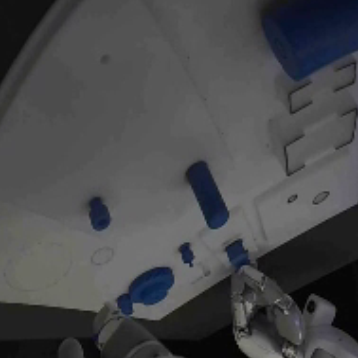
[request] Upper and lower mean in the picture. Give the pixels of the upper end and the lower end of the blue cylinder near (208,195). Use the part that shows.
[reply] (193,164) and (221,225)
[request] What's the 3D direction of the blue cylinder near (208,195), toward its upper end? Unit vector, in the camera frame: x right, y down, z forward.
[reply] (-0.42, -0.75, 0.51)
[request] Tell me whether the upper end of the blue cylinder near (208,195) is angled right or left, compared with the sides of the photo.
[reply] Left.
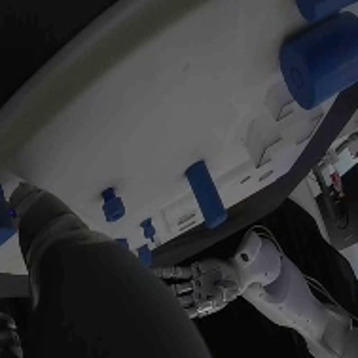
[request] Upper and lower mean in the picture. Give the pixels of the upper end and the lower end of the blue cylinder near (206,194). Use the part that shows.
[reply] (193,165) and (219,224)
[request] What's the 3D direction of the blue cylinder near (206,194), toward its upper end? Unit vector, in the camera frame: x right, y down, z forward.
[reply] (-0.48, -0.83, 0.28)
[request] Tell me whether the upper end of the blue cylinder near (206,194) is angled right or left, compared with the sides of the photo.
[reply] Left.
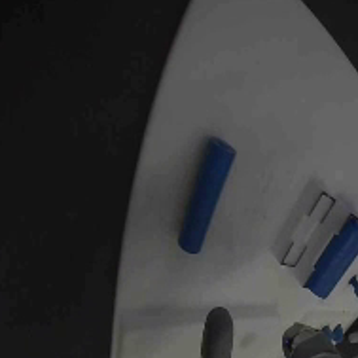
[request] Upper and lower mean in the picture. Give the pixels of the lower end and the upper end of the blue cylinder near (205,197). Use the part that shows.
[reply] (187,252) and (225,142)
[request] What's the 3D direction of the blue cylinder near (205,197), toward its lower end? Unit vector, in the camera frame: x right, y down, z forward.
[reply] (-0.33, 0.92, 0.23)
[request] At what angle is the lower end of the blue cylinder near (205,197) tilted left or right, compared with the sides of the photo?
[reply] 19 deg left.
